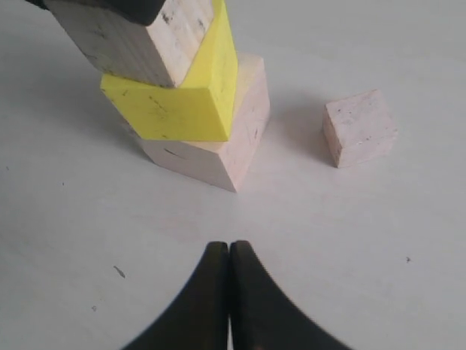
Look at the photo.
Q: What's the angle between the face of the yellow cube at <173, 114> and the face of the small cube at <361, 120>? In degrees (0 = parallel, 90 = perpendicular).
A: 88°.
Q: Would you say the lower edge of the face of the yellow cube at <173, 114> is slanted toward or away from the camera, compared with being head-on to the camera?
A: Away.
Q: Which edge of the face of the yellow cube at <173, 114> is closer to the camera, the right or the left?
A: Right.
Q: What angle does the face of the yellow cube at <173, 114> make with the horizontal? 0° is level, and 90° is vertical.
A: 89°.
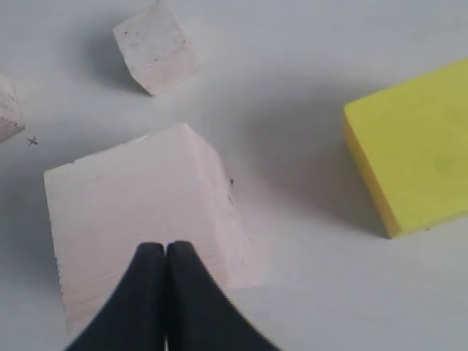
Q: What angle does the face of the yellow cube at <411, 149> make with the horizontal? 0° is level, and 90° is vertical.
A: 1°.
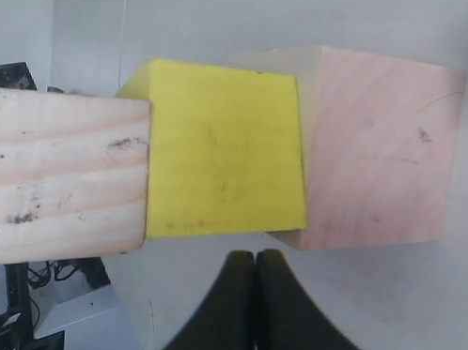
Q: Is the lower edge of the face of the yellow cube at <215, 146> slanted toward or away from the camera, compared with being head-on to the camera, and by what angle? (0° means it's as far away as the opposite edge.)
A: 4° away.
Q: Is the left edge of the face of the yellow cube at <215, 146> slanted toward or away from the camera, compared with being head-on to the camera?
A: Toward.
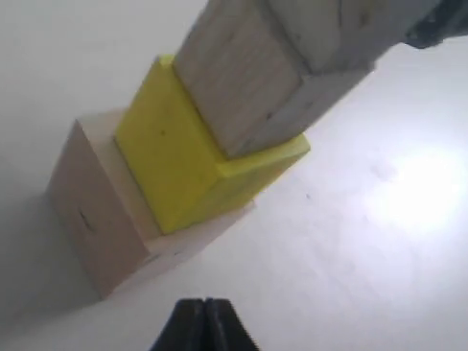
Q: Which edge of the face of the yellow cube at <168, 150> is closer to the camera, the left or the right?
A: Right.
